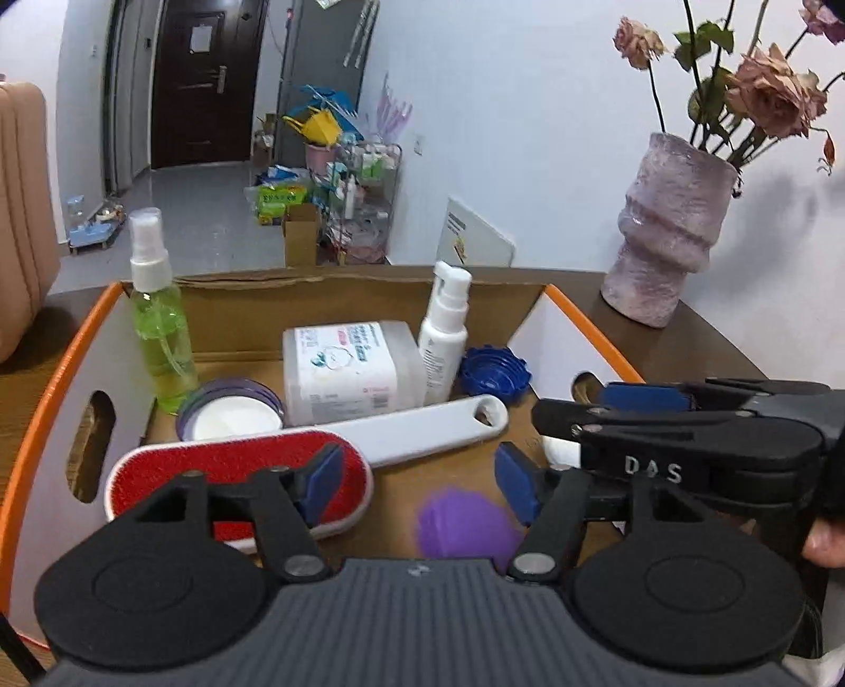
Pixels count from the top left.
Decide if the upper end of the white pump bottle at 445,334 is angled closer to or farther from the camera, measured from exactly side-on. Closer.
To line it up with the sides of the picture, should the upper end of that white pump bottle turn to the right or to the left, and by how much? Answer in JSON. {"turn": "left", "degrees": 9}
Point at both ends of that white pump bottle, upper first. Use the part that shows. 455,263 and 434,406
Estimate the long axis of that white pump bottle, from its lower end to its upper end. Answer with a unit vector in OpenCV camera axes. [0.12, -0.92, -0.38]
